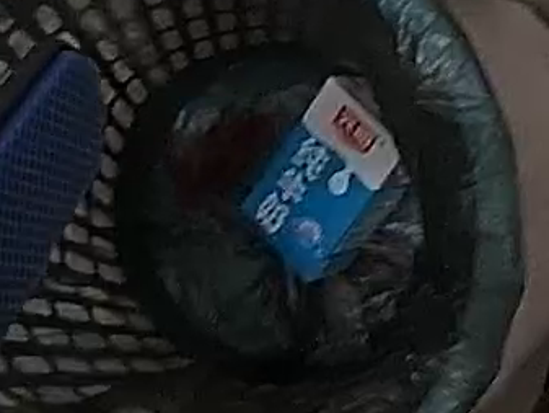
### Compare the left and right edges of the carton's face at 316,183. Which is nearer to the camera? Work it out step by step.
Normal (right, down, forward): (-0.60, 0.11, -0.79)
Result: The right edge.

